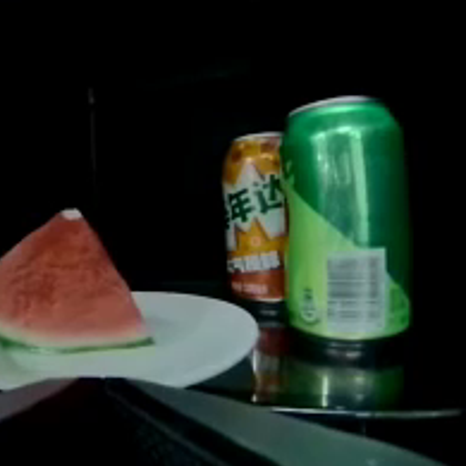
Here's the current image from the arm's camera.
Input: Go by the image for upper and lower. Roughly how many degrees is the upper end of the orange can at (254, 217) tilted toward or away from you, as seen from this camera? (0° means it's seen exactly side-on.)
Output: 2 degrees toward me.
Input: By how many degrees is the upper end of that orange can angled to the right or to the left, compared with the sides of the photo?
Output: 3 degrees to the left.
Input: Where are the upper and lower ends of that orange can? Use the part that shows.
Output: (248, 134) and (256, 302)
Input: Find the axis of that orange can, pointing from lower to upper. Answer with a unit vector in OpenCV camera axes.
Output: x=-0.04, y=-1.00, z=-0.07
